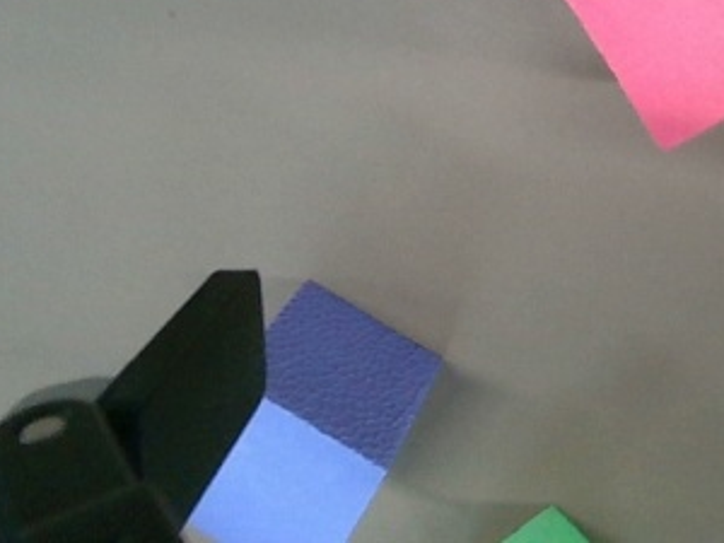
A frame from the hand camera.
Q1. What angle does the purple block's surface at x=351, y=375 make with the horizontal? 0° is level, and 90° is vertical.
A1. 89°.

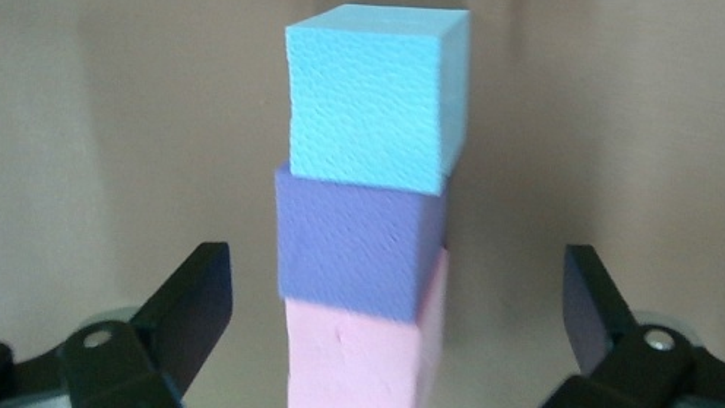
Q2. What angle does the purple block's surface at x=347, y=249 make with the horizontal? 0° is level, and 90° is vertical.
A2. 2°.

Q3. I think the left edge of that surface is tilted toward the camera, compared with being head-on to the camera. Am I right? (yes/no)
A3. No.

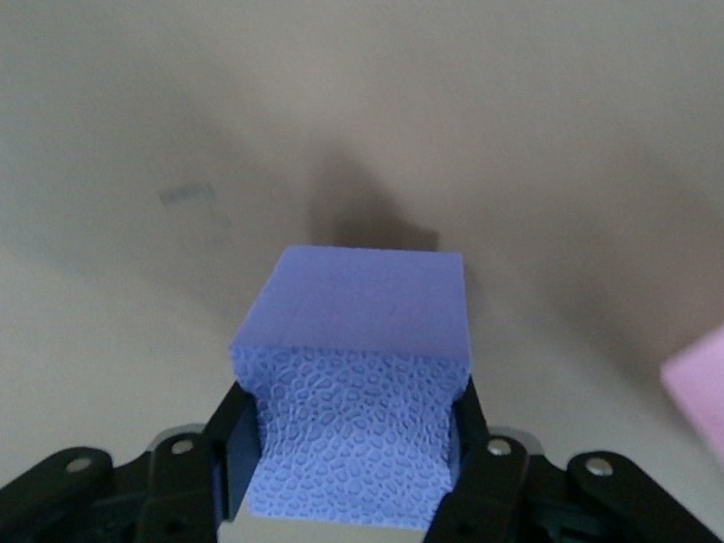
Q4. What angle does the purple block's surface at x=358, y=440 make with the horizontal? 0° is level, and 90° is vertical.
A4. 4°.

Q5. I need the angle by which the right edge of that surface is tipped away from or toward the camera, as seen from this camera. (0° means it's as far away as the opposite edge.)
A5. 8° toward.

